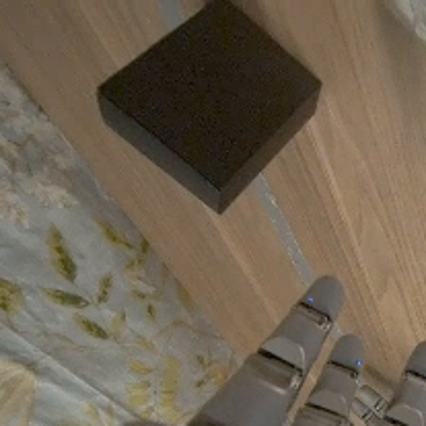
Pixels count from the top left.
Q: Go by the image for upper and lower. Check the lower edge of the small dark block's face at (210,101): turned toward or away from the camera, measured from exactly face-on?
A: toward
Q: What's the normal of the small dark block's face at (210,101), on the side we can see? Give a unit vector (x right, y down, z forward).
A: x=0.03, y=-0.56, z=-0.83
